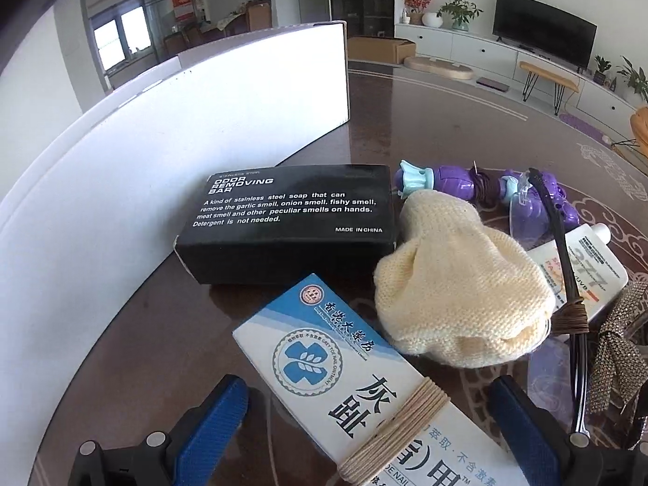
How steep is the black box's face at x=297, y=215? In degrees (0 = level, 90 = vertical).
1°.
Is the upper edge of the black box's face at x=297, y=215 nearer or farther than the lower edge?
Farther.
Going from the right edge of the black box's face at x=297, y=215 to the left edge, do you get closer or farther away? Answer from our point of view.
Farther away.
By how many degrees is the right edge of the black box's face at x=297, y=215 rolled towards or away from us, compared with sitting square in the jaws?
3° towards.
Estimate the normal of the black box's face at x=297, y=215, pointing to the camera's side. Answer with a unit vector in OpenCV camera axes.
x=-0.16, y=-0.65, z=-0.74
